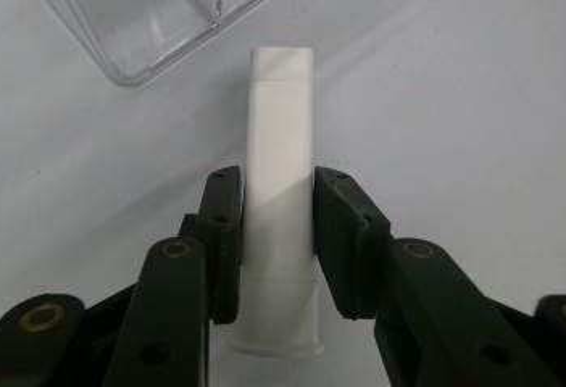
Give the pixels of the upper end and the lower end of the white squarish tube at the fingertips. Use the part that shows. (283, 47) and (275, 357)
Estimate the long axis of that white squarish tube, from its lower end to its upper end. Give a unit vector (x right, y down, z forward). [0.02, -0.99, 0.15]
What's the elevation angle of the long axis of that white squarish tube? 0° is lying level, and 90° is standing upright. 1°
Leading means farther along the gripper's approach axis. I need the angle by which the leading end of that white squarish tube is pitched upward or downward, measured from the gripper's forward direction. 63° upward
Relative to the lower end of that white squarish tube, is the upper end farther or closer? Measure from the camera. farther
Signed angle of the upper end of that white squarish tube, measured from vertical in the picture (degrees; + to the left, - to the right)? -2
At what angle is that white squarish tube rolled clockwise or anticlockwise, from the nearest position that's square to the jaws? 2° clockwise
